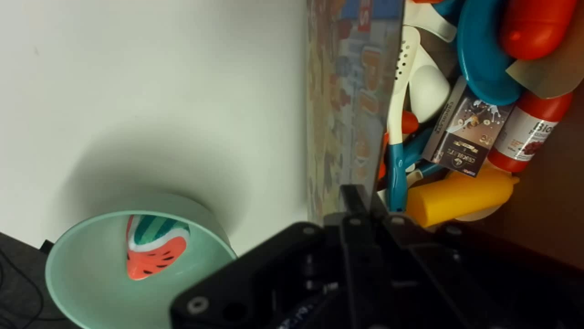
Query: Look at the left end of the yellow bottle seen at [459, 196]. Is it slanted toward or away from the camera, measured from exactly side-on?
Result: Toward.
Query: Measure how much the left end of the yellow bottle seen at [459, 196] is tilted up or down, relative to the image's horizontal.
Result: Down by 16 degrees.
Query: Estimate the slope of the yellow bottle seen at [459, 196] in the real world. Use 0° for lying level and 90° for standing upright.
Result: 7 degrees.
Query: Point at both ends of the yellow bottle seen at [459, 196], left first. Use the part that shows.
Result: [406, 212] and [518, 179]
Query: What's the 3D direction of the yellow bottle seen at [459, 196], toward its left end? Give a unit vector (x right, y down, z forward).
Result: (-0.96, 0.26, -0.11)
